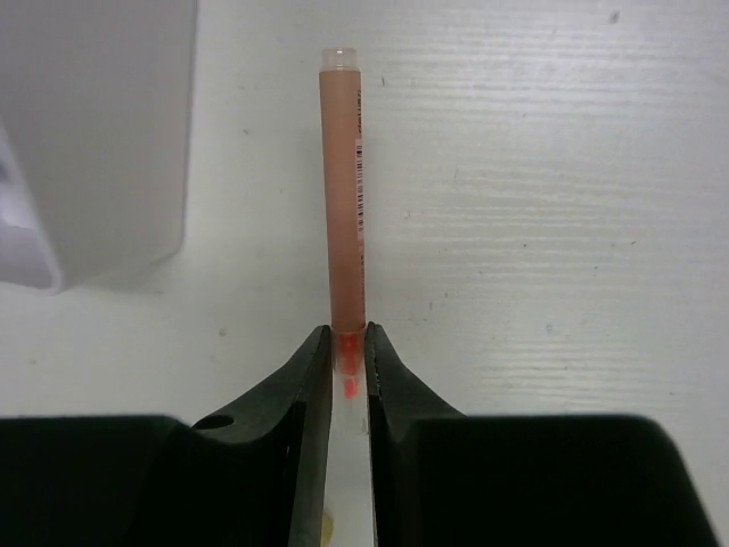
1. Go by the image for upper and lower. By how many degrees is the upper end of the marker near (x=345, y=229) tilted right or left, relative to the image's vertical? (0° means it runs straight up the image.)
1° left.
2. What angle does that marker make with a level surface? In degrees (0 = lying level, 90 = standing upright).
6°.
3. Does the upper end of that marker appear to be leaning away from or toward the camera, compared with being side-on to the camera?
Toward.
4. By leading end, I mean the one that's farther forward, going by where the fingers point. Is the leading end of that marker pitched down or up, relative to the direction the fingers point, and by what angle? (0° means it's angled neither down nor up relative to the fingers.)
58° up.
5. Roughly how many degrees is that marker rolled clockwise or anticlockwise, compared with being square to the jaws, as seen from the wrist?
0°.
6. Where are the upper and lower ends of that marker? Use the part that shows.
(x=341, y=48) and (x=349, y=398)
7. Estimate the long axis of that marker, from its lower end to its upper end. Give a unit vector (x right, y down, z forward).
x=-0.01, y=-0.96, z=-0.30
